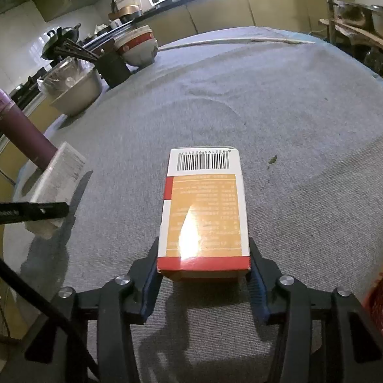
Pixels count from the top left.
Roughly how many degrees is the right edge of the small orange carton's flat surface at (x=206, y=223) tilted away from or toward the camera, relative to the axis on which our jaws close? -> 4° toward the camera
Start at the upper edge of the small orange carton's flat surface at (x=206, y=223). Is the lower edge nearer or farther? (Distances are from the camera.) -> Nearer
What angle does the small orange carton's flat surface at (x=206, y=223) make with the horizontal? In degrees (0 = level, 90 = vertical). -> 15°
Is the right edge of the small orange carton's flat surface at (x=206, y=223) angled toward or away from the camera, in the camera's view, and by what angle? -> 3° toward the camera
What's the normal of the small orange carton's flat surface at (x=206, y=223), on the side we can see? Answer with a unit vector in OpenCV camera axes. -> (-0.12, -0.52, -0.85)
